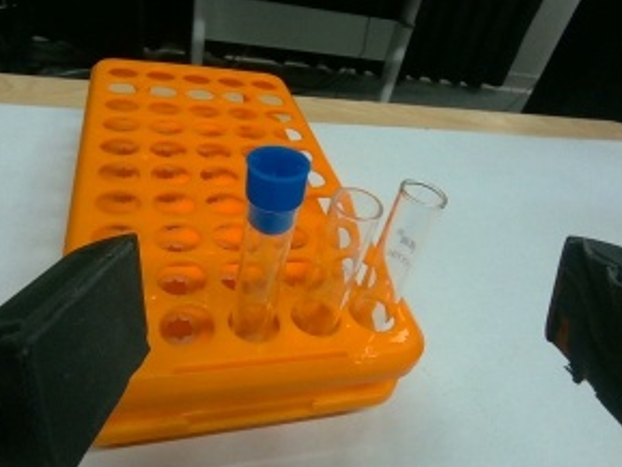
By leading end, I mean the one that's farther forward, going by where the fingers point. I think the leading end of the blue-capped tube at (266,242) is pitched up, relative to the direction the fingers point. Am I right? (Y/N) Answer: N
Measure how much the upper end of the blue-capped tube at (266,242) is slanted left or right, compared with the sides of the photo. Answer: Right by 10 deg.
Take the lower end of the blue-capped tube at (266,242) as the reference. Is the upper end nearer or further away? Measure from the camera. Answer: Nearer.
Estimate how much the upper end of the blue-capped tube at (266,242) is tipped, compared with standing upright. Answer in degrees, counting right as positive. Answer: -1
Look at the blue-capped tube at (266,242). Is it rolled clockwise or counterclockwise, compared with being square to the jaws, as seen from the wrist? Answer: Clockwise.
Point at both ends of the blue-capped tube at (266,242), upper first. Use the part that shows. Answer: (284,146) and (249,339)
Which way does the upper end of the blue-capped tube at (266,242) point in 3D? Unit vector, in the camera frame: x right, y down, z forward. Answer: x=0.19, y=-0.74, z=-0.65
